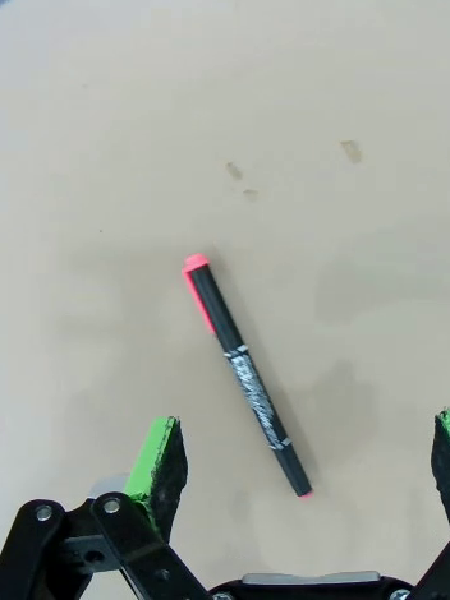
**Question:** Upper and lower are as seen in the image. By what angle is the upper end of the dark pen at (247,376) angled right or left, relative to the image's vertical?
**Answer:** 26° left

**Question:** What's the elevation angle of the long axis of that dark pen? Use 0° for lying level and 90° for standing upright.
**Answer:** 1°

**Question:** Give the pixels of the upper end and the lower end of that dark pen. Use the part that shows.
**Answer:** (190,256) and (308,496)

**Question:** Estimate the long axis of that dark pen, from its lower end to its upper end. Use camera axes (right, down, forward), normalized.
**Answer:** [-0.42, -0.91, -0.03]

